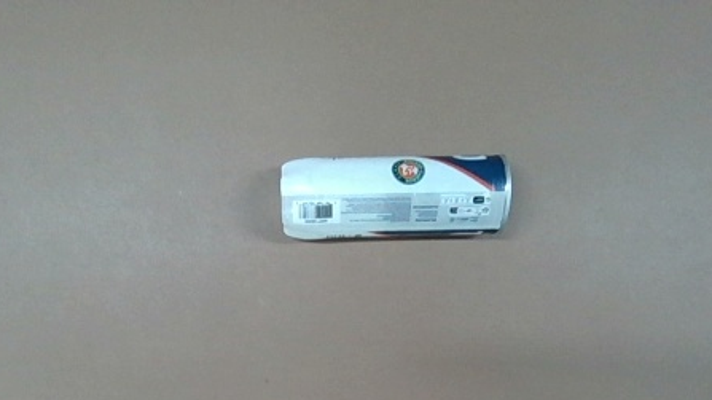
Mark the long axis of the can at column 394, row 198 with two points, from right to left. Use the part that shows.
column 511, row 198 and column 281, row 198
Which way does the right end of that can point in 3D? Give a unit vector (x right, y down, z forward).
(1.00, 0.00, 0.06)
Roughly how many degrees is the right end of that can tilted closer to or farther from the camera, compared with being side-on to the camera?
farther from the camera by 7°
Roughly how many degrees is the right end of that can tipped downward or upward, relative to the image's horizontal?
0°
